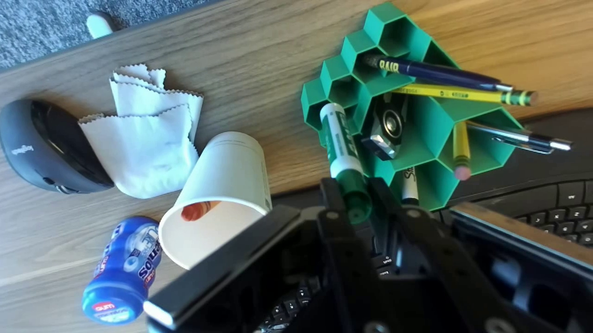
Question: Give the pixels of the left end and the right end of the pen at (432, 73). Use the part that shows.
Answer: (362, 57) and (512, 90)

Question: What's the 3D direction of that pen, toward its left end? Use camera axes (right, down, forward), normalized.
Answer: (-0.53, -0.39, 0.75)

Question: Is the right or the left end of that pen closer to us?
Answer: right

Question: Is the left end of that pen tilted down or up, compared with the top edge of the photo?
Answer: up

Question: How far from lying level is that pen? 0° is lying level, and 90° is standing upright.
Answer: 59°

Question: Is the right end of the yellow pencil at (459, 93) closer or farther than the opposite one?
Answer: closer

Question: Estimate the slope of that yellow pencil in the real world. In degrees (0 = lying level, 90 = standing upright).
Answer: 60°

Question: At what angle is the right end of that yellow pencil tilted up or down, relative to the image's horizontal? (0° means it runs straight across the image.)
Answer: down by 6°

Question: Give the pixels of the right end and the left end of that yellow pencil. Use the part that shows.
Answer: (537, 101) and (393, 86)

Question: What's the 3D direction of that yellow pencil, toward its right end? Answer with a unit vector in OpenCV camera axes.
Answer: (0.44, 0.27, -0.86)

